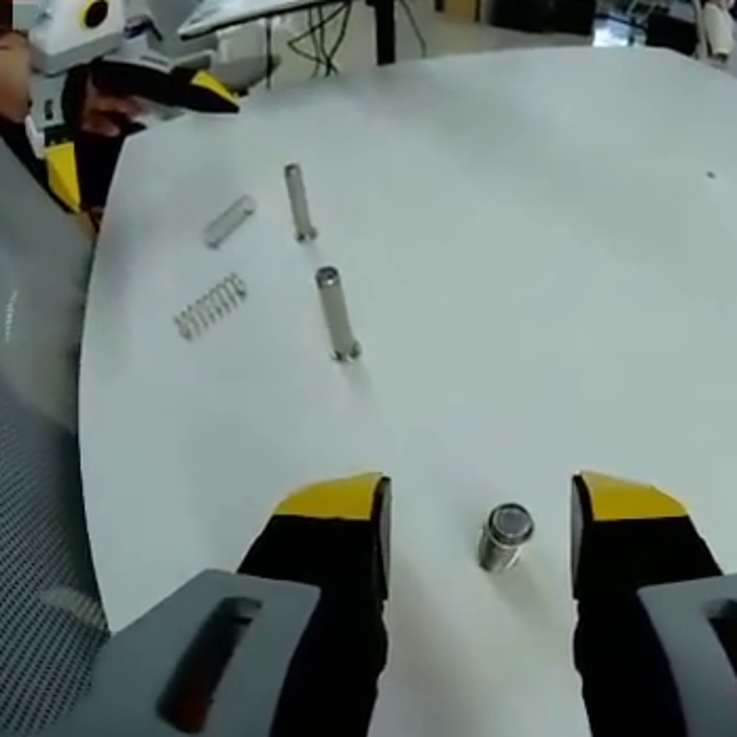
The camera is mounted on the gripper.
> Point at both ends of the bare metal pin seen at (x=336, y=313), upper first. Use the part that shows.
(x=325, y=266) and (x=348, y=360)
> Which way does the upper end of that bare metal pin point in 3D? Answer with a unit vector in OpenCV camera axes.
x=-0.13, y=-0.60, z=-0.79
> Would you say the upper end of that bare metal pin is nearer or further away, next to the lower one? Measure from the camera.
Nearer.
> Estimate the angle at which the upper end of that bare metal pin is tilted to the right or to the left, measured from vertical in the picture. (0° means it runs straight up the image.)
Left by 14 degrees.
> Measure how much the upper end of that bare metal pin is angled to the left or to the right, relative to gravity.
0 degrees.
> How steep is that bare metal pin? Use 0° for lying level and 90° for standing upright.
89 degrees.
